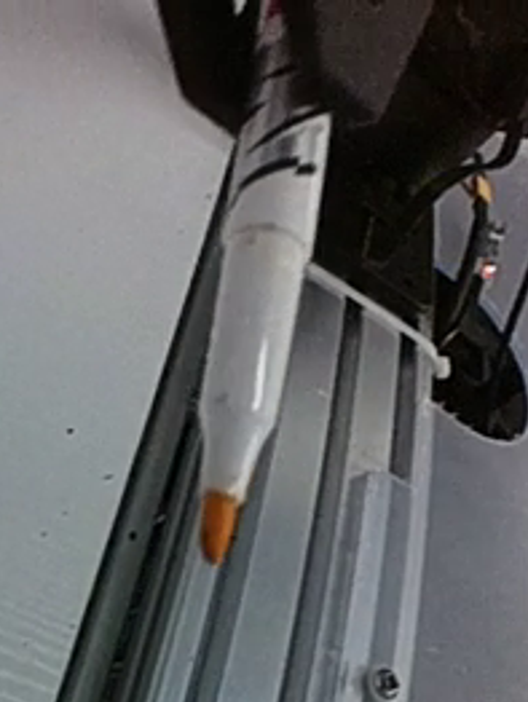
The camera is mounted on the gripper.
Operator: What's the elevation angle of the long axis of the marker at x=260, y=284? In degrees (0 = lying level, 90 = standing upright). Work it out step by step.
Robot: Ends: upper x=294, y=3; lower x=215, y=563
Axis, lower to upper (right, down, forward): [0.14, -0.92, 0.36]
Up: [0.54, -0.55, -0.63]
Result: 21°
